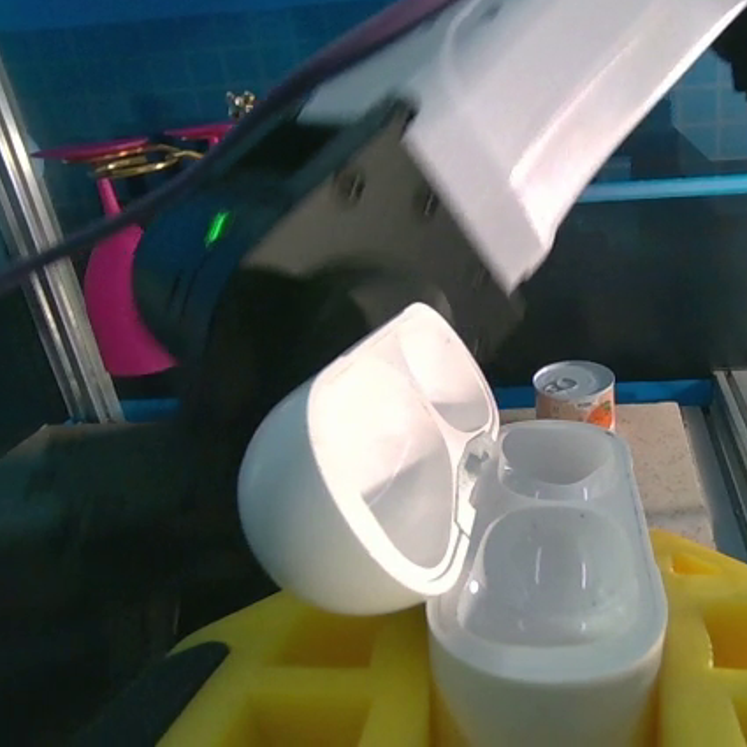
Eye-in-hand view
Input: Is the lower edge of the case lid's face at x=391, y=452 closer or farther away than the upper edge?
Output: Closer
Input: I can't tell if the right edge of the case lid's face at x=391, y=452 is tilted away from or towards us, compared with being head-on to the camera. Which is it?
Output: Away from us
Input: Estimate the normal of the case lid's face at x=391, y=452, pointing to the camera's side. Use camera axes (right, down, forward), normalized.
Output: (0.76, -0.50, -0.41)
